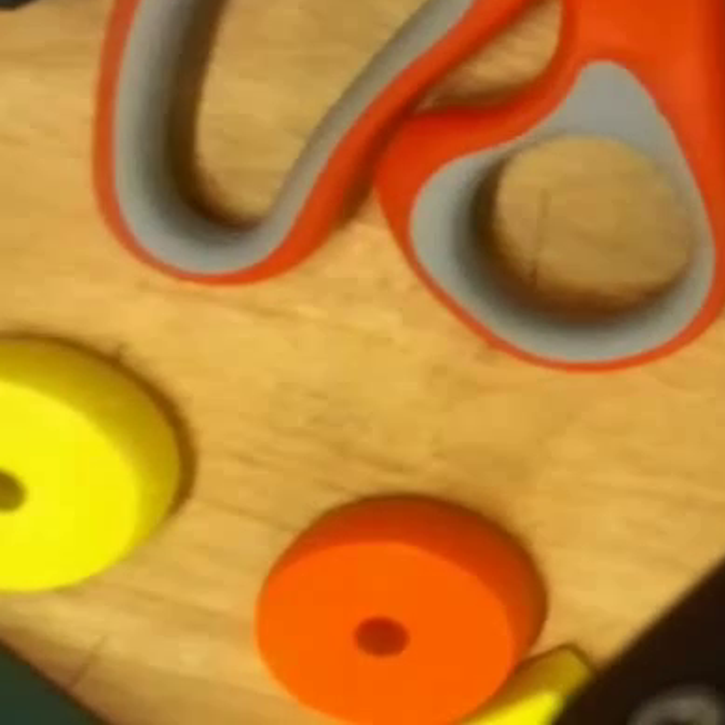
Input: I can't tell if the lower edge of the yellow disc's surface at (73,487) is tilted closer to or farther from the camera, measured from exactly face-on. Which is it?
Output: farther from the camera
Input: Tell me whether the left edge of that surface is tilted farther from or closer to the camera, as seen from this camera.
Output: farther from the camera
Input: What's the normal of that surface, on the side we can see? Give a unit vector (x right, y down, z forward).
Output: x=-0.33, y=0.53, z=-0.78
